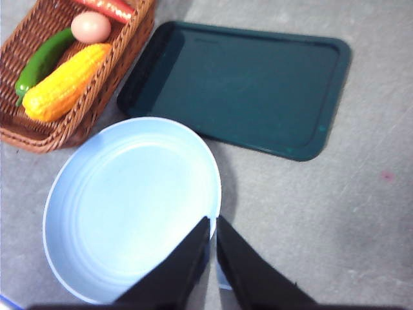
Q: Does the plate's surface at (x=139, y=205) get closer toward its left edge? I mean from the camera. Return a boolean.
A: false
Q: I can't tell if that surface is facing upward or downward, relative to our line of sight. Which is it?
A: upward
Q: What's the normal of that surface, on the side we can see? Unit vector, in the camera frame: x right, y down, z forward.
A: [-0.26, -0.42, -0.87]
